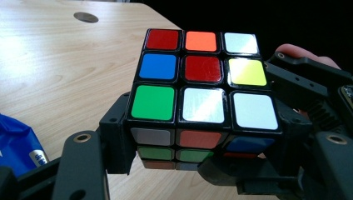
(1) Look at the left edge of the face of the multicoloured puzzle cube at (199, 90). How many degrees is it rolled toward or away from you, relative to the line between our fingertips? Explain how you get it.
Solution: Normal (right, down, forward): (0.00, -0.52, -0.86)
Line between the fingertips: (1.00, 0.00, 0.00)
Result: 0°
